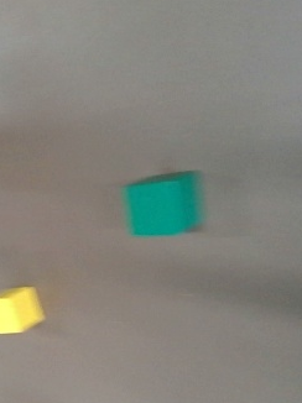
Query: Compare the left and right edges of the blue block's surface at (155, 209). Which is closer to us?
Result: Right.
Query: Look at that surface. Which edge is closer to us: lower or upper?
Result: Upper.
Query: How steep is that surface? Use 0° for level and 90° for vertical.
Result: 5°.
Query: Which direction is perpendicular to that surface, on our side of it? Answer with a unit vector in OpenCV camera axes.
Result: (-0.38, 0.20, -0.90)
